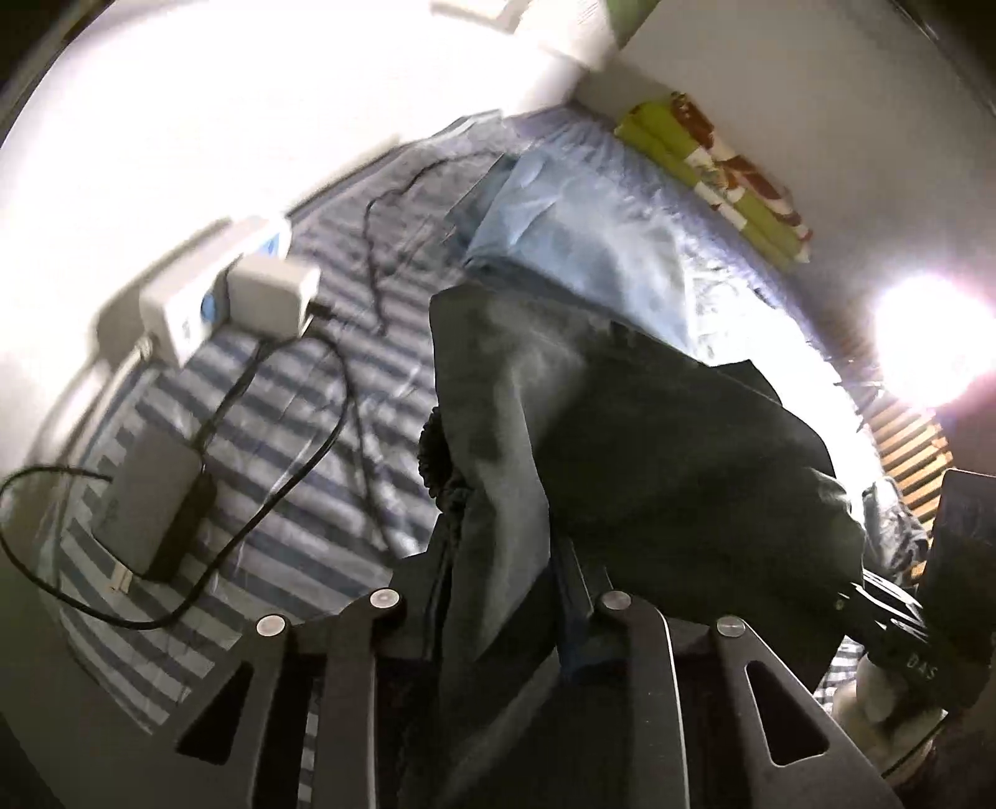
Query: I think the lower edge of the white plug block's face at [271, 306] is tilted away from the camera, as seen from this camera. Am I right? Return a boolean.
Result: true
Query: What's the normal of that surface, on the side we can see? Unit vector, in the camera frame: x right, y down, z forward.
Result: x=-0.03, y=0.74, z=-0.67
